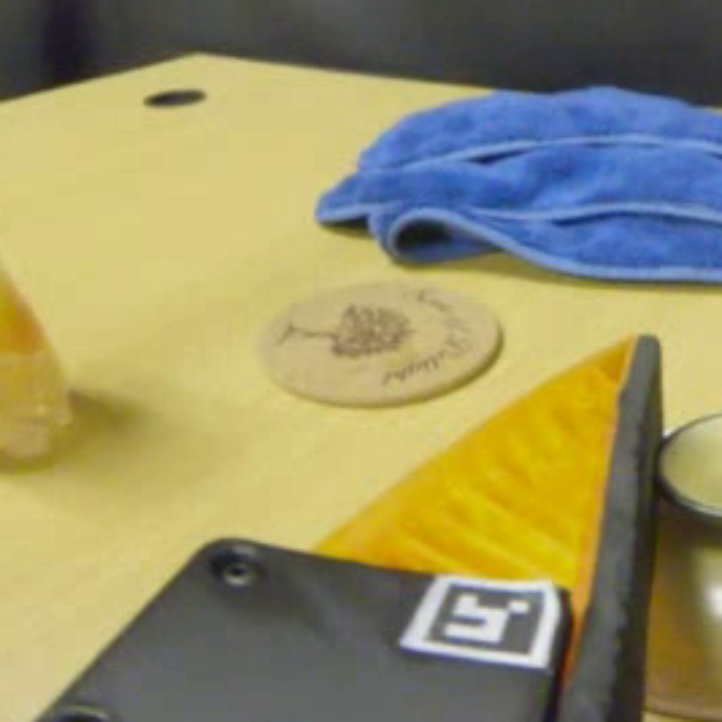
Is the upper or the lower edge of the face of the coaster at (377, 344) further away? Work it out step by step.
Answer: Normal (right, down, forward): x=-0.19, y=-0.81, z=-0.55
Result: The upper edge.
